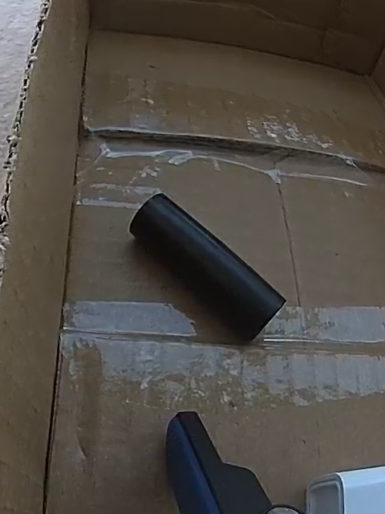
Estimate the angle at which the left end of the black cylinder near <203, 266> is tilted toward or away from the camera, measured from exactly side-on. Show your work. Ends: left <137, 209>; right <267, 325>
Axis, right to left (right, down, forward): (-0.73, -0.64, 0.24)
Result: away from the camera by 12°
